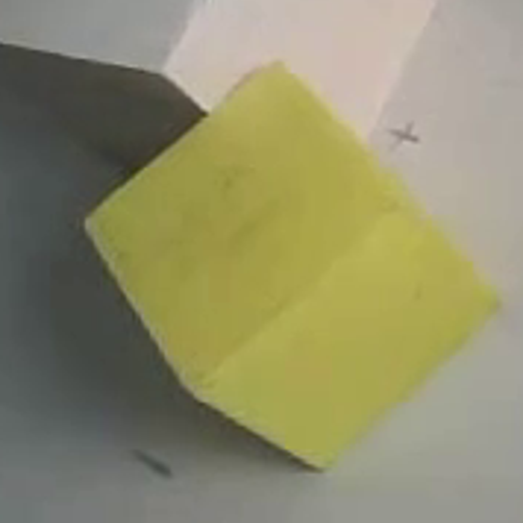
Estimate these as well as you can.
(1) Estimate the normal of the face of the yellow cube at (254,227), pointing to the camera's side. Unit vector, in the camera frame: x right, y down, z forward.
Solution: (-0.51, -0.41, -0.75)
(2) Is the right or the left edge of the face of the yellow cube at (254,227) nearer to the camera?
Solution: Right.
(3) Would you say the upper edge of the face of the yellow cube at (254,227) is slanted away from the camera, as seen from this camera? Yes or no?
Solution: Yes.
